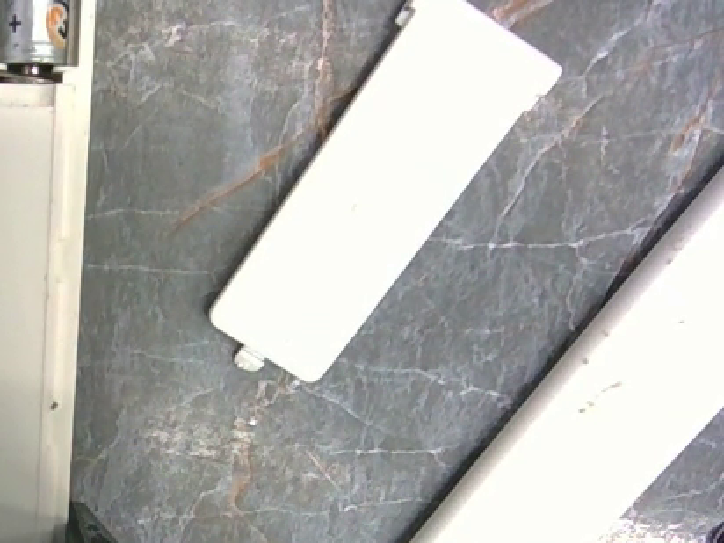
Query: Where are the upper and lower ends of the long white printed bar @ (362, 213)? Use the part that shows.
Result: (495, 15) and (256, 373)
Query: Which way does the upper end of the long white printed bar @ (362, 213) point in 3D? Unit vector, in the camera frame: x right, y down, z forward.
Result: [0.52, -0.85, 0.08]
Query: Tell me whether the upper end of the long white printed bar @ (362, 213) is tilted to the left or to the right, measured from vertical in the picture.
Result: to the right
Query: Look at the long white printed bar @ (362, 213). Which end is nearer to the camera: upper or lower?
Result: the lower end
